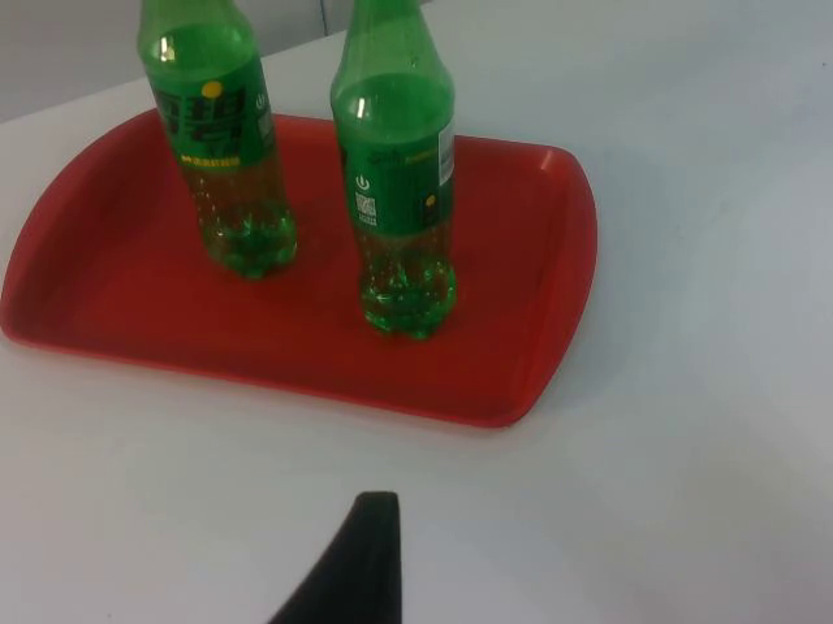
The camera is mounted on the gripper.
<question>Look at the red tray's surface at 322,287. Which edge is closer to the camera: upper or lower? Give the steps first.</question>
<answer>Normal (right, down, forward): [-0.04, -0.65, -0.76]
Result: The lower edge.</answer>
